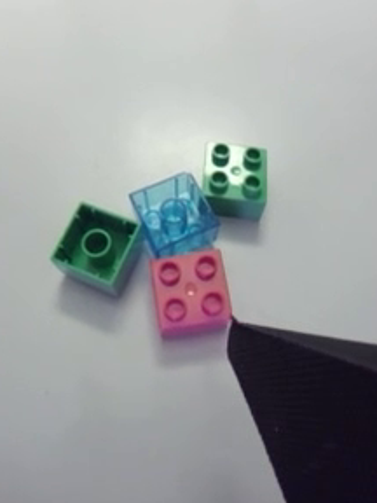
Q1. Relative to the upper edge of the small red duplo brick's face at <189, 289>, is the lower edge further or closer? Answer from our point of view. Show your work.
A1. Normal (right, down, forward): (0.02, -0.34, -0.94)
Result: closer

